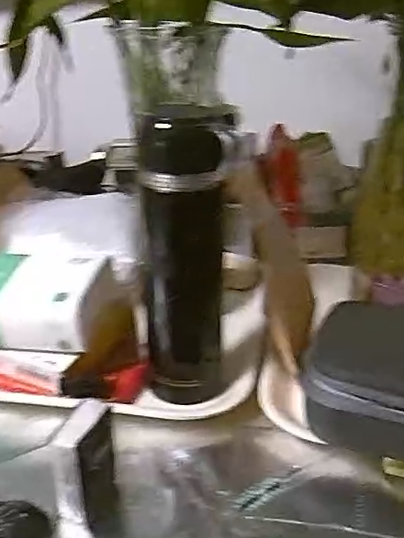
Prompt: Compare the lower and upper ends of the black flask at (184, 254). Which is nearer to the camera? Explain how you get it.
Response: Ends: lower (186, 404); upper (179, 106)
Axis, upper to lower (right, down, forward): (0.00, 0.89, 0.46)
Result: the upper end

